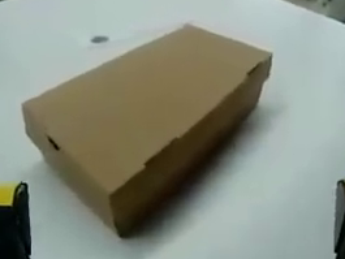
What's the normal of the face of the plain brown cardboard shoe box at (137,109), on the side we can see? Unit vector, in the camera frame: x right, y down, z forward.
x=0.03, y=-0.71, z=-0.70
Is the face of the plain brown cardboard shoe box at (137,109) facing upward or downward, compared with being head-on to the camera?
Up
